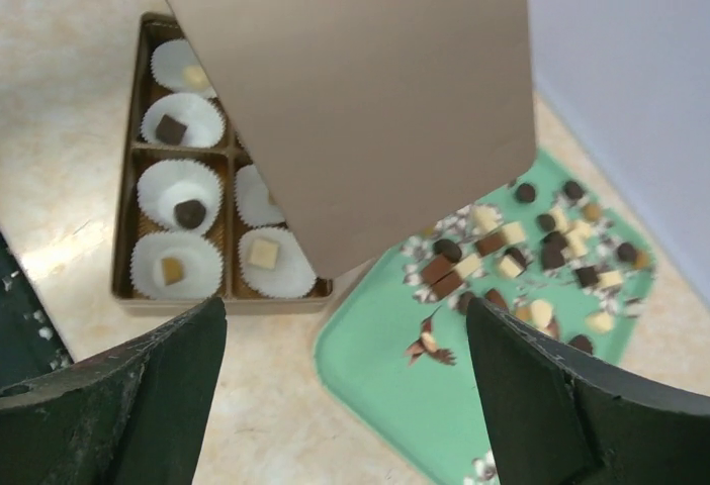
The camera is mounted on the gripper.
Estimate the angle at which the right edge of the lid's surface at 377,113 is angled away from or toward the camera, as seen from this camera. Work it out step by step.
Normal (right, down, forward): [0.40, 0.47, -0.79]
Result: away by 27 degrees
